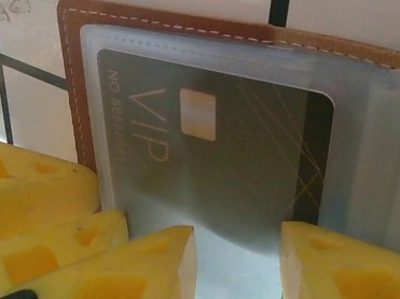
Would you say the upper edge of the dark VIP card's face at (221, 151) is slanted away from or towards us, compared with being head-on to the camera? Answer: Towards
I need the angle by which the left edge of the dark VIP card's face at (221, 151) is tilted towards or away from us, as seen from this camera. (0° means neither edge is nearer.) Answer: 33° away
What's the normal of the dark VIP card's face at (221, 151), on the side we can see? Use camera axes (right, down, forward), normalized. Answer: (-0.53, 0.43, -0.73)
